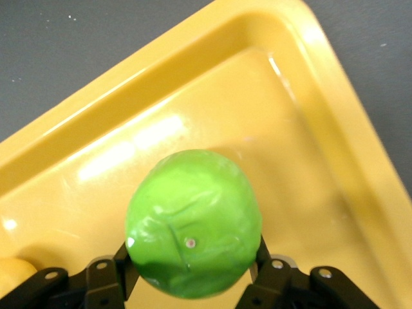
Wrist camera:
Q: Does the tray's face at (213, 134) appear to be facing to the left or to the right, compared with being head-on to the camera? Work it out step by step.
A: Normal (right, down, forward): (-0.18, 0.07, -0.98)
Result: To the left
